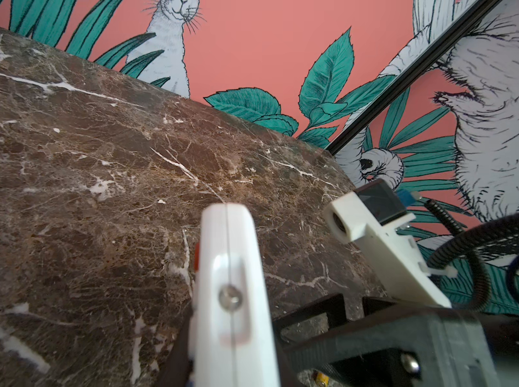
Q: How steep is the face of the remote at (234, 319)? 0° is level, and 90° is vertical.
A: 31°
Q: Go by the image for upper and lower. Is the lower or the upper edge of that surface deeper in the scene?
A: Upper
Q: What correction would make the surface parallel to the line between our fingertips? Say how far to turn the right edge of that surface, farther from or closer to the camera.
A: 0°
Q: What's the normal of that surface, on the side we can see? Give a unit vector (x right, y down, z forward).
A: [0.12, -0.60, -0.79]
